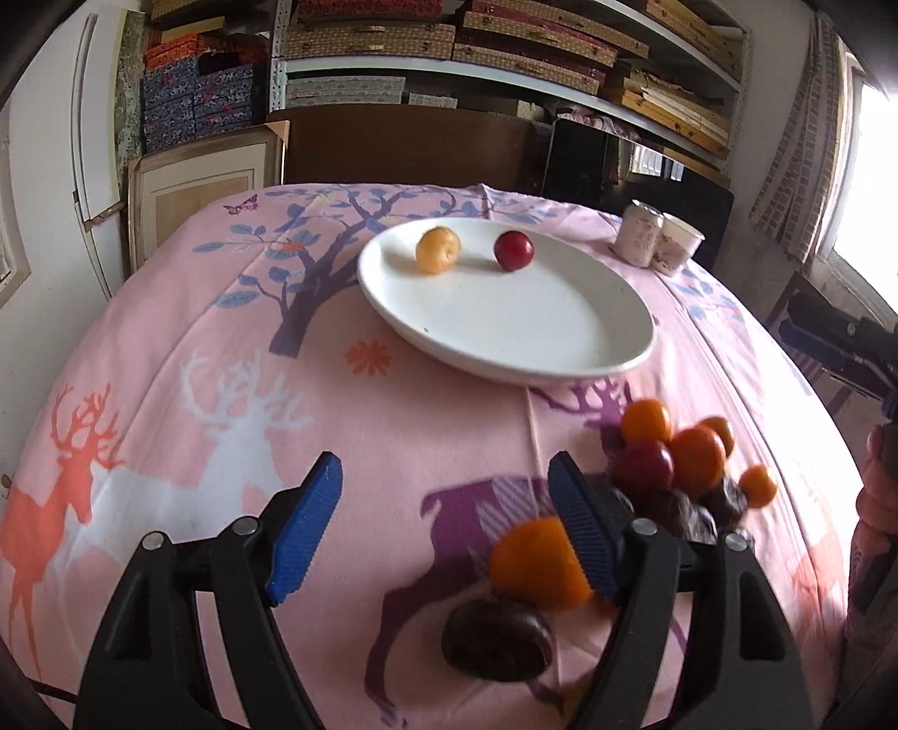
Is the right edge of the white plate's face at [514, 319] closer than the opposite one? No
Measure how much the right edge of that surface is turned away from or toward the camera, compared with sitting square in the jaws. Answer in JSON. {"direction": "away", "degrees": 7}
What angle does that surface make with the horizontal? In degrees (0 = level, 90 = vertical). 1°
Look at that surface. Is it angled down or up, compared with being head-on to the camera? Up
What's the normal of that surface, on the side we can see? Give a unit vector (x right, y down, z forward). (0.15, -0.72, -0.68)
